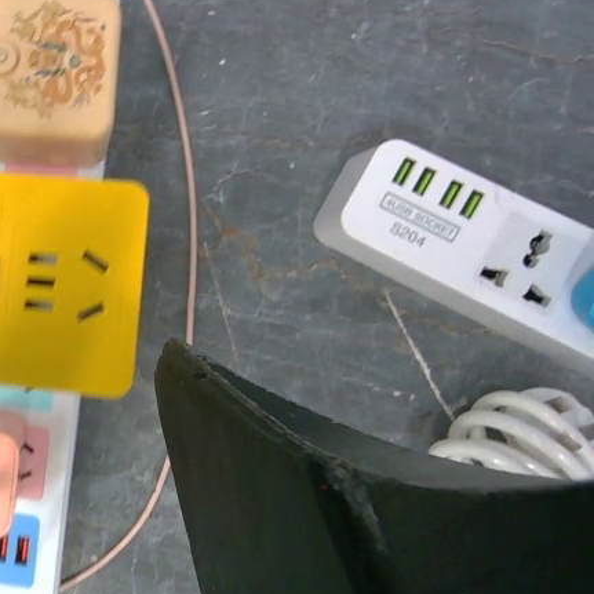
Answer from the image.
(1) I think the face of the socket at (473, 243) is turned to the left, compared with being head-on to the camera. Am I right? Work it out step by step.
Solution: Normal (right, down, forward): x=0.32, y=-0.01, z=-0.95
Result: no
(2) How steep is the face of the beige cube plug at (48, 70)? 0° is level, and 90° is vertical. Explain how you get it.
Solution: Normal (right, down, forward): x=0.35, y=0.01, z=-0.94
Up: x=0.32, y=0.00, z=-0.95
Result: 2°
